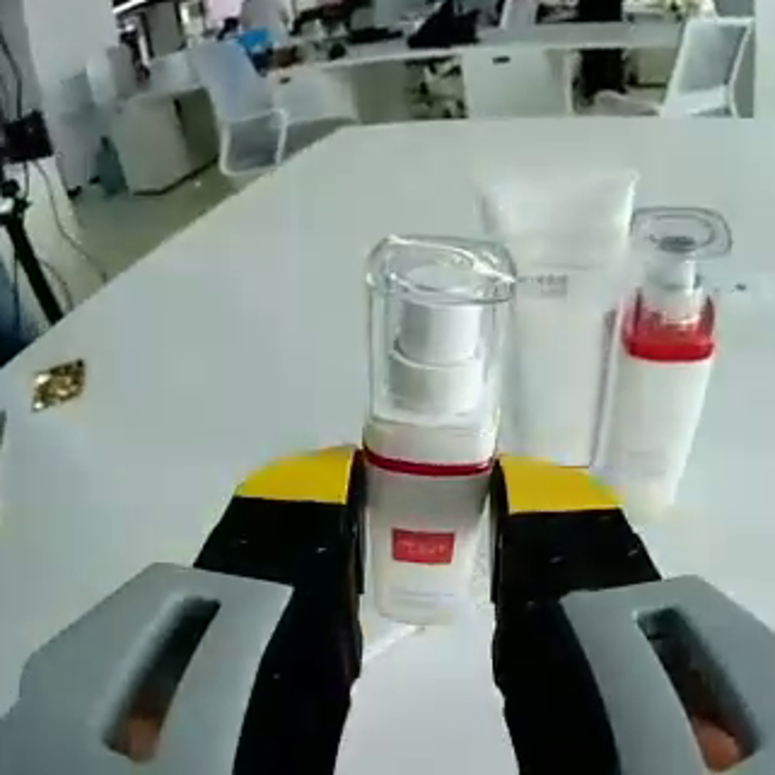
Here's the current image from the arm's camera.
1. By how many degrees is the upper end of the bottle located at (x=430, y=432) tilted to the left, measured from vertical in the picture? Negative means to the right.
-5
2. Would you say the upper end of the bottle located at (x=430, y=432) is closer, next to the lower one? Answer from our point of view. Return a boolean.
True
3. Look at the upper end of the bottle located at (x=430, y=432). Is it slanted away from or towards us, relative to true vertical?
Away
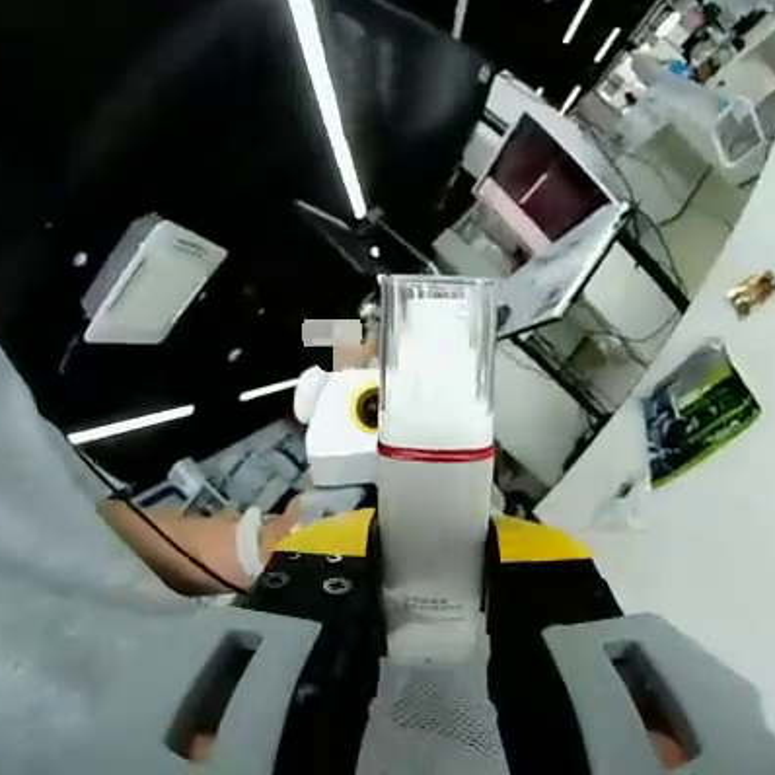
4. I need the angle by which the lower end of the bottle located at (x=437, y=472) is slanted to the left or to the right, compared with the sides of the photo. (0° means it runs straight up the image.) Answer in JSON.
{"direction": "right", "degrees": 1}
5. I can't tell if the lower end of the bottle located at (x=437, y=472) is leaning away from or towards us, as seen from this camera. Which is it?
Away
